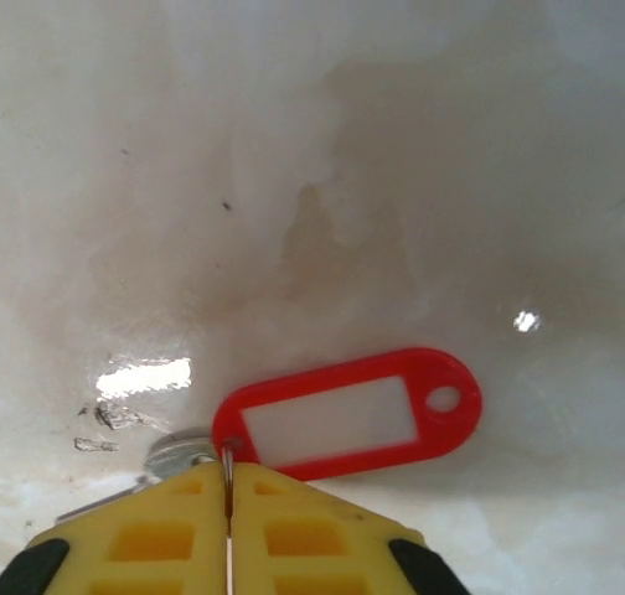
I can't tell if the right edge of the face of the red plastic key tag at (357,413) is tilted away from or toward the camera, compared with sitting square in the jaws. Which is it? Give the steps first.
Normal (right, down, forward): (-0.02, 0.34, -0.94)
Line between the fingertips: (0.99, 0.00, 0.17)
Result: toward

